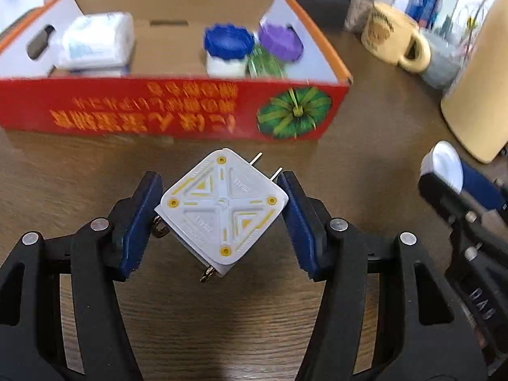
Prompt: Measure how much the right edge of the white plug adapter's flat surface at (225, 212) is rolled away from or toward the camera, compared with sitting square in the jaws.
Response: away from the camera by 1 degree

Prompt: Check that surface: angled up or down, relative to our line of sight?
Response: up

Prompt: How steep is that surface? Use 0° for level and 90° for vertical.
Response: 6 degrees

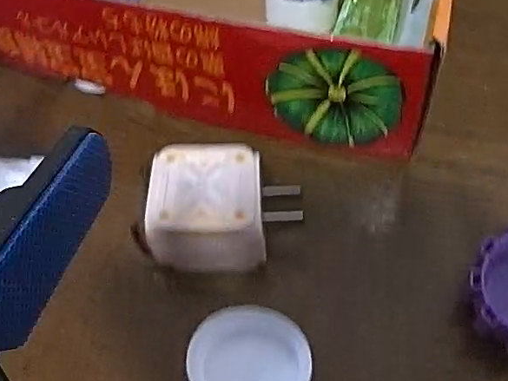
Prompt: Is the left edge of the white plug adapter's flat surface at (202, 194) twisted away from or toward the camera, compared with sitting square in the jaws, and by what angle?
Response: toward the camera by 2 degrees

